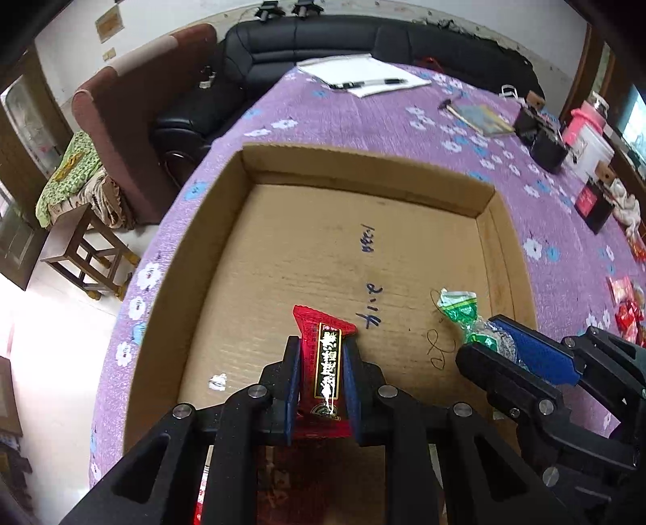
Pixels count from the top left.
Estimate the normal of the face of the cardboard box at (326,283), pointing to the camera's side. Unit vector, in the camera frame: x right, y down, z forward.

x=0.00, y=-0.50, z=-0.87

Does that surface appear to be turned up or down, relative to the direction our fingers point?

Up

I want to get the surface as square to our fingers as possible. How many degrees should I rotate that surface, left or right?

Turn it right by 2 deg

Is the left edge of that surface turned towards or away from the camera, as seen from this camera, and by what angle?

Towards by 1 deg

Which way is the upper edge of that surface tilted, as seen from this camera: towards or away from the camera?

Away

